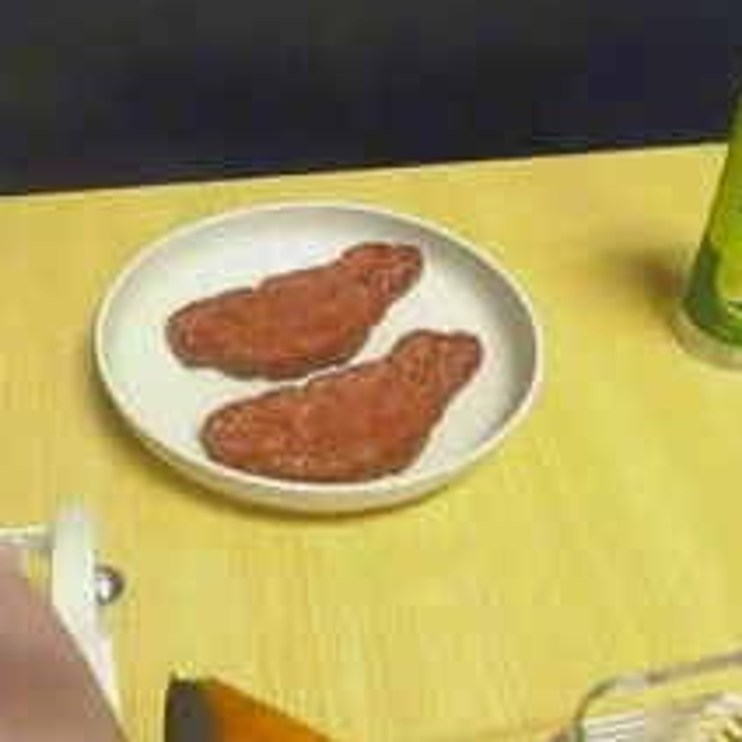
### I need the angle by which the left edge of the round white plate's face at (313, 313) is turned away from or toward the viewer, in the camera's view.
3° toward.

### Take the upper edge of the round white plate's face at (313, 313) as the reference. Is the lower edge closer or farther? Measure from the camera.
Closer.

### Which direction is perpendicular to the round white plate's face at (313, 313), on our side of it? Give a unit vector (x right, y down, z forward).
x=0.07, y=-0.70, z=-0.71

